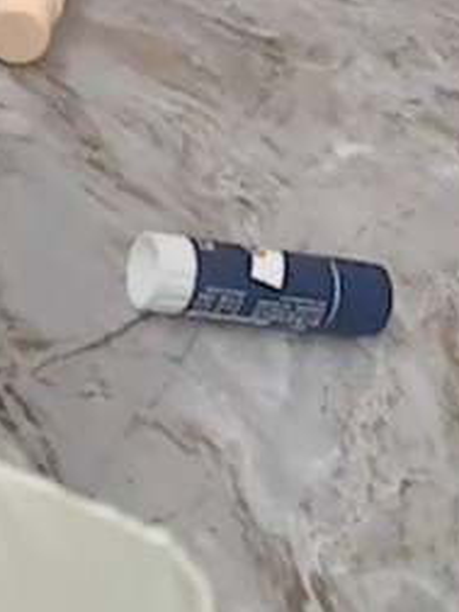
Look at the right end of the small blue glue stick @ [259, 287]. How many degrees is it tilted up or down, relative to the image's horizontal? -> down by 8 degrees
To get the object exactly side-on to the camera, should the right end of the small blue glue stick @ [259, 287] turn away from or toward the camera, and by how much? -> turn it toward the camera by 28 degrees
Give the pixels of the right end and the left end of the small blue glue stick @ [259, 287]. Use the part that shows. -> [393, 305] and [125, 269]
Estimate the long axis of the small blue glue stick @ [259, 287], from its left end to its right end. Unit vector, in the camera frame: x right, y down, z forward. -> (0.88, 0.10, 0.46)
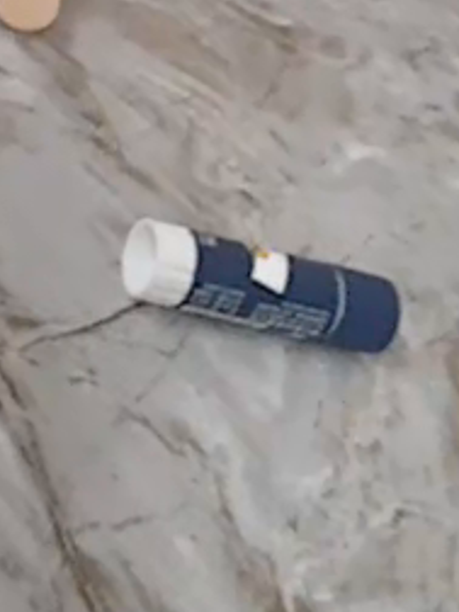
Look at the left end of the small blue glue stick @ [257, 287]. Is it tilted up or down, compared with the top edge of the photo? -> up
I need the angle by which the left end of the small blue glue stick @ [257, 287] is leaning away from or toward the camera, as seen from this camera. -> toward by 30 degrees
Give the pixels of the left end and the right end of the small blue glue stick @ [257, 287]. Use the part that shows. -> [121, 252] and [398, 324]
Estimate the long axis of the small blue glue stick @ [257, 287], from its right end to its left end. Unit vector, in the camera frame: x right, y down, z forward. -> (-0.85, -0.19, -0.48)
